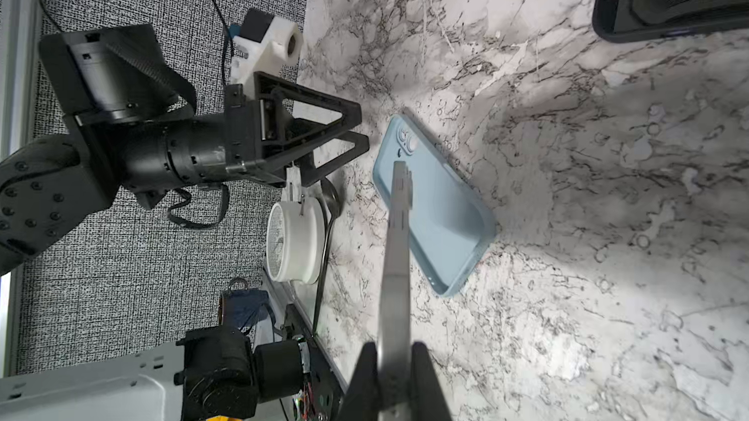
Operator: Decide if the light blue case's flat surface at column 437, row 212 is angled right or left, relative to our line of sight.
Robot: left
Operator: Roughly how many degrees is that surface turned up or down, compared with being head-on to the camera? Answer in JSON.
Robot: {"direction": "up", "degrees": 2}
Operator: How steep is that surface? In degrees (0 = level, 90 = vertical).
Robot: 1°
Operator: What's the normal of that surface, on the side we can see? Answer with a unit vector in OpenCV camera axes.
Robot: x=-0.87, y=-0.03, z=-0.49
